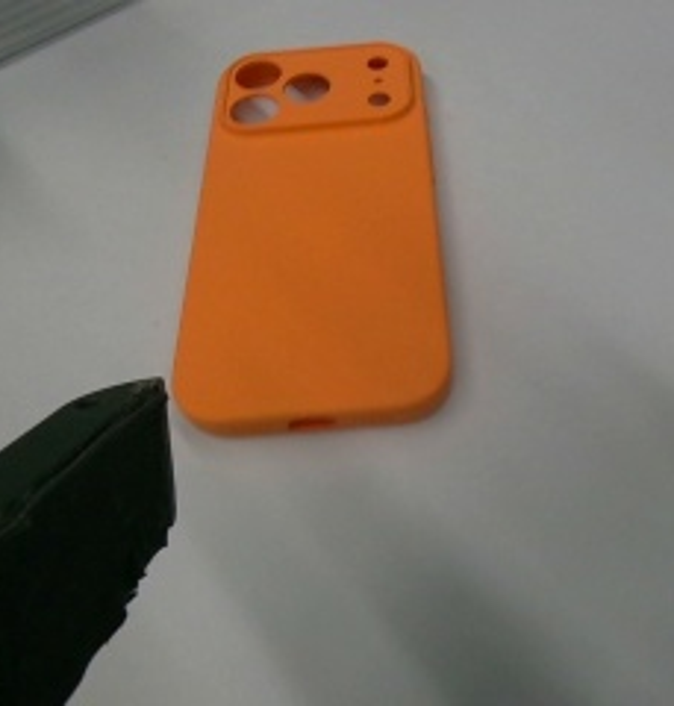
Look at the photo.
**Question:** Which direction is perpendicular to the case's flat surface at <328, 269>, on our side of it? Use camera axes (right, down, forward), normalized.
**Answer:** [-0.17, -0.49, -0.85]

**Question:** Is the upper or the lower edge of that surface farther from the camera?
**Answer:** the upper edge

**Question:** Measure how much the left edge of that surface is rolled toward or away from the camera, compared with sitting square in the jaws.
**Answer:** away from the camera by 4°

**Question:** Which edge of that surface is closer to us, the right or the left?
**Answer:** the right edge

